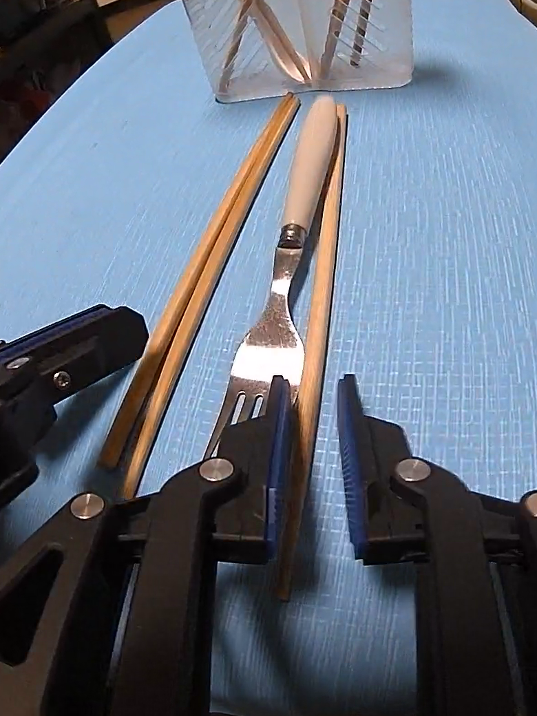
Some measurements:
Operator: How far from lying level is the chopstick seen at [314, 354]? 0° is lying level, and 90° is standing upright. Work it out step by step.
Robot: Ends: upper [344, 105]; lower [282, 600]
Axis, lower to upper (right, down, forward): [0.16, -0.89, 0.43]
Up: [-0.24, -0.47, -0.85]
Result: 1 degree
